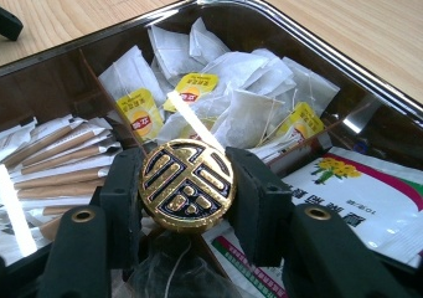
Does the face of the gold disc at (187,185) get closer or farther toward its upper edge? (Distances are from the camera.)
Farther.
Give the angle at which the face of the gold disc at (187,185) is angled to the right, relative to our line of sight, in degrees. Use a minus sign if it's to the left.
2
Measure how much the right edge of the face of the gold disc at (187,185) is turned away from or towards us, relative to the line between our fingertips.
4° towards.
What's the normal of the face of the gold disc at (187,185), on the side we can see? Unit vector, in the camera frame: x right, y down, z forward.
(0.10, -0.53, -0.84)
